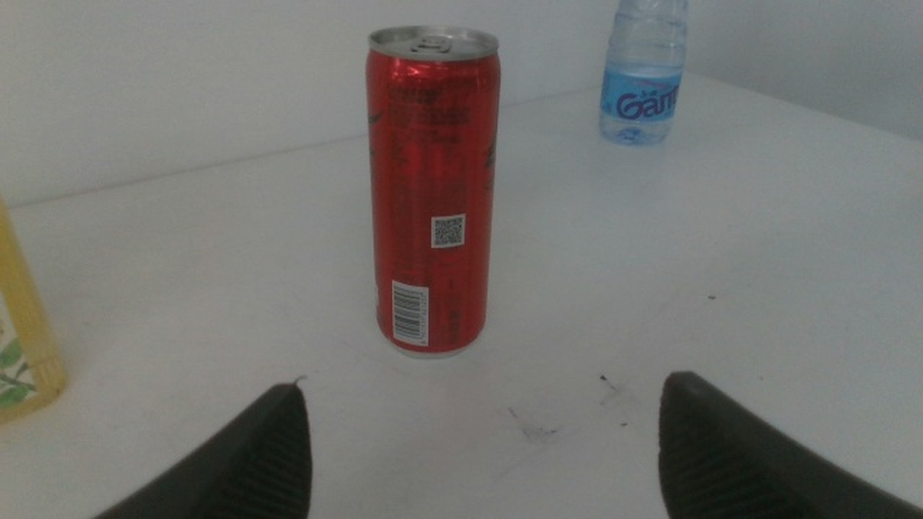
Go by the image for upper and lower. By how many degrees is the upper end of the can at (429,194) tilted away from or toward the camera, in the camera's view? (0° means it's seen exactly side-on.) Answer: 31 degrees toward the camera.
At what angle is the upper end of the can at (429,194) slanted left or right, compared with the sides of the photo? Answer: 1 degree left.
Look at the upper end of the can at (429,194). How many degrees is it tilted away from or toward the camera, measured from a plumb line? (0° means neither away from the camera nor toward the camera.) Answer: 3 degrees toward the camera.
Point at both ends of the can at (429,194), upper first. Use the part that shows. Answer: (426,26) and (432,353)
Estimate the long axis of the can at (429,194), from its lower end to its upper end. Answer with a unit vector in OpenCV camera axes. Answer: [0.01, -0.83, -0.56]
